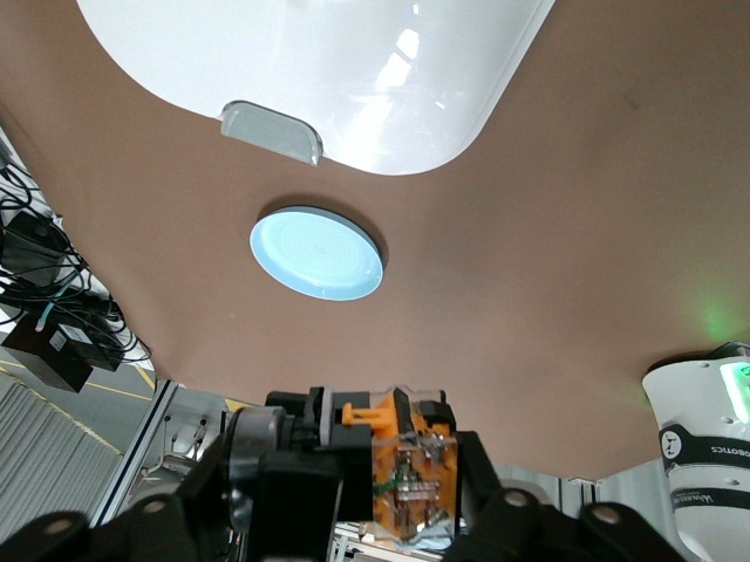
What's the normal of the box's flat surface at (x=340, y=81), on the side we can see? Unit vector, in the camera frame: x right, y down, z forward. x=-0.18, y=0.77, z=-0.61
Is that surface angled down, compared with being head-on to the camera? yes
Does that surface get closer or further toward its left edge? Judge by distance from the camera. further
